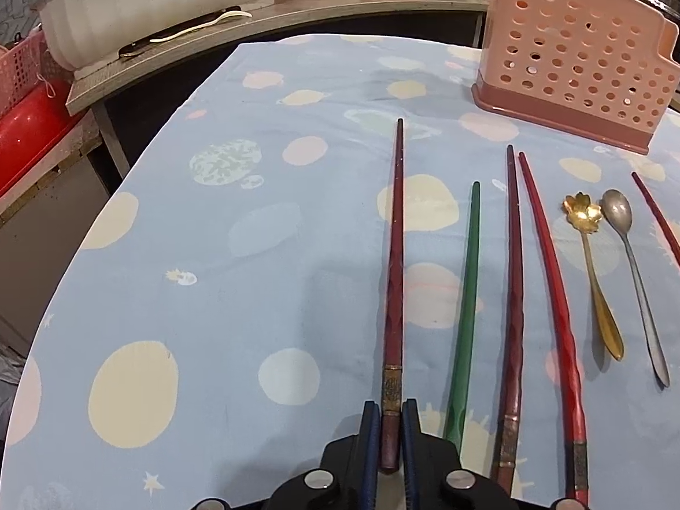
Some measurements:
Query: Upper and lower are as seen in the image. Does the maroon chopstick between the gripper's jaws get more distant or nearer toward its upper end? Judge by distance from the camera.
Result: more distant
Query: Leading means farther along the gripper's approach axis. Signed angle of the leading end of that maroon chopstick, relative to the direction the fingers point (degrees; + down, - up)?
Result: -43
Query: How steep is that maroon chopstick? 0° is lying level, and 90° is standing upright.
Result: 1°
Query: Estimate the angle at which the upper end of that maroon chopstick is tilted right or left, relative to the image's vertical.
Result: right by 2°
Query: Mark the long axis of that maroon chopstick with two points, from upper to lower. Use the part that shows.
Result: [400, 118] and [388, 472]
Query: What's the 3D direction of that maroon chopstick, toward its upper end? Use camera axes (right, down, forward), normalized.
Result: x=0.12, y=-0.74, z=0.66
